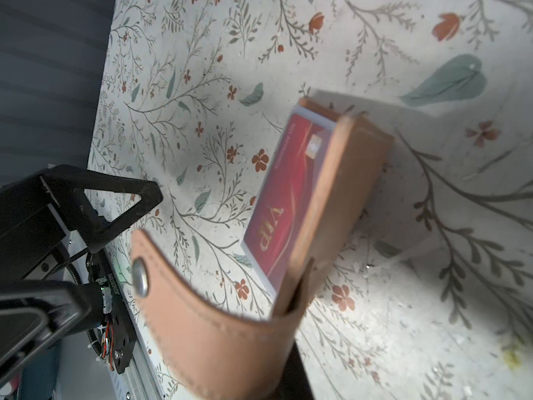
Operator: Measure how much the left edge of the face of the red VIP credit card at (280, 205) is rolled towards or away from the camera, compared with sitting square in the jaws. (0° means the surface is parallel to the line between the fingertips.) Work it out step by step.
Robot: Normal (right, down, forward): x=-0.76, y=-0.11, z=-0.64
Line between the fingertips: x=1.00, y=0.00, z=-0.01
Result: 49 deg away from the camera
